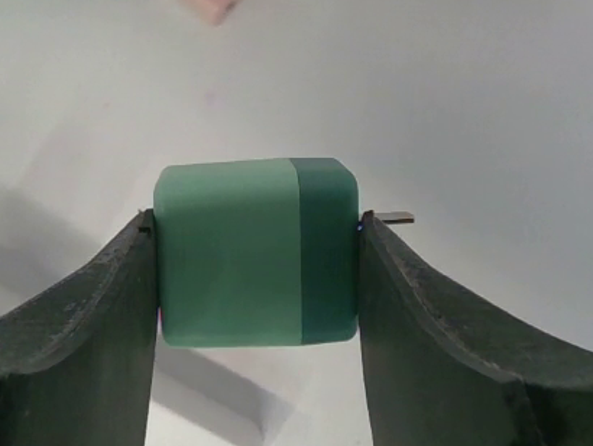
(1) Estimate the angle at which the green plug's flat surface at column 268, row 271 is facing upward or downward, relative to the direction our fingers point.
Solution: up by 41°
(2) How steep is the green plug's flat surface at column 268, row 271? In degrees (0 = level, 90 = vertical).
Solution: 11°
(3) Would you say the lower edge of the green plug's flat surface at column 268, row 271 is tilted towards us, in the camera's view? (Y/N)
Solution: N
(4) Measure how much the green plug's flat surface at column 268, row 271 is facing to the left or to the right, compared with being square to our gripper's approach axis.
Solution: right by 4°
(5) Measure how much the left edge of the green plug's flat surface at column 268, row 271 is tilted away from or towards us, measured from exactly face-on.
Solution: towards by 3°
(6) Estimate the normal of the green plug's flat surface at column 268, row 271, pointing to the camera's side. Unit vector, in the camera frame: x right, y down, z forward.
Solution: x=0.10, y=0.27, z=-0.96
